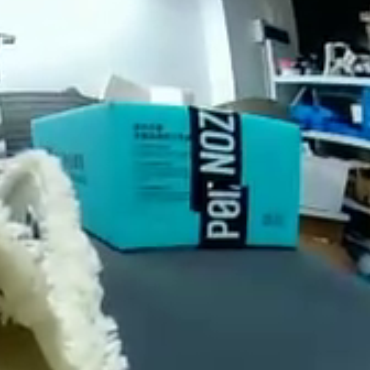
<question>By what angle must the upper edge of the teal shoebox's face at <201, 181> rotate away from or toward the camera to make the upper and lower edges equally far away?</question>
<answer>turn it away from the camera by 7°</answer>
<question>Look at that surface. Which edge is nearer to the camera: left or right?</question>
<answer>left</answer>
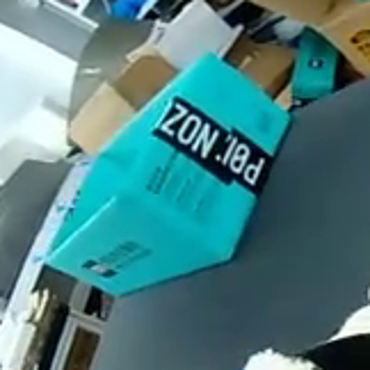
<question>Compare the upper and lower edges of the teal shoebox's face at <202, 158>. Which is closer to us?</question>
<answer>lower</answer>
